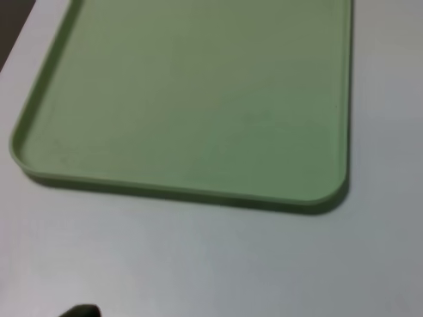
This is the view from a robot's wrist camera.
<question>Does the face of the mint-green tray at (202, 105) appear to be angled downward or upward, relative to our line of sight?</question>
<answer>Up.</answer>
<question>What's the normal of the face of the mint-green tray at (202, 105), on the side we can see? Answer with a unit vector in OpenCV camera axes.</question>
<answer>[-0.04, -0.58, -0.81]</answer>
